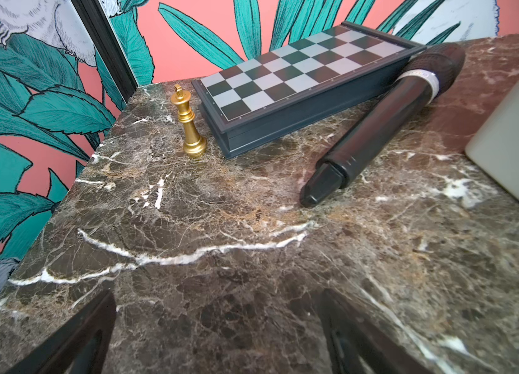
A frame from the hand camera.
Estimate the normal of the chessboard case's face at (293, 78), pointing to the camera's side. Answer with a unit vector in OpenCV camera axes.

(-0.04, -0.61, -0.79)

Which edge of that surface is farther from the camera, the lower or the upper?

Upper.

